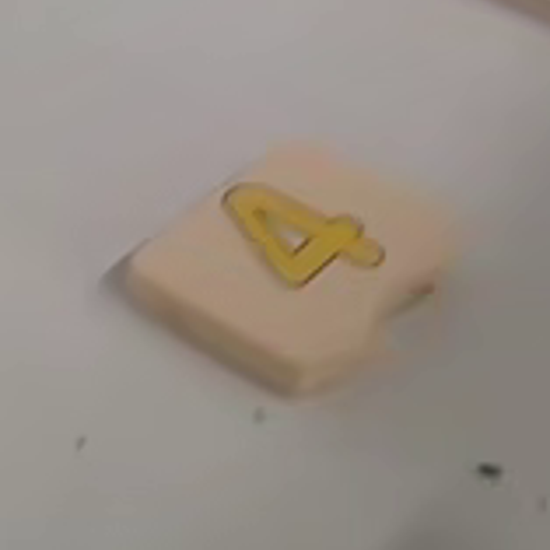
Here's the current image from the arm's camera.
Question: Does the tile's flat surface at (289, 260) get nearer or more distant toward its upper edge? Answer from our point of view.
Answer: more distant

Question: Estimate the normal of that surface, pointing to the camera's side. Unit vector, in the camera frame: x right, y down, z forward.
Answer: x=0.21, y=-0.73, z=-0.65

